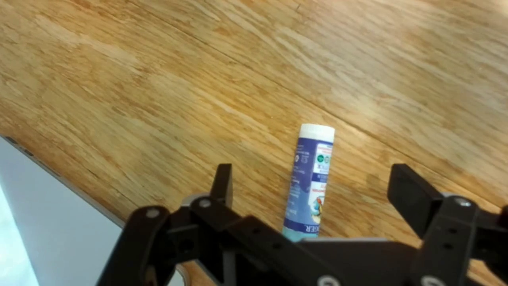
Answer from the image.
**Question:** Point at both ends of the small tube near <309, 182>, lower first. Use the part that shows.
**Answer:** <298, 242> and <319, 124>

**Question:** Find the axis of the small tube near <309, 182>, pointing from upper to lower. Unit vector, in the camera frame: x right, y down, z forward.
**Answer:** (-0.16, 0.98, 0.08)

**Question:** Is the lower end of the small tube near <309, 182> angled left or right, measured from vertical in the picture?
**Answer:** Left.

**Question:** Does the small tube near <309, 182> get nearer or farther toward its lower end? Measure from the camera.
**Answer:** Farther.

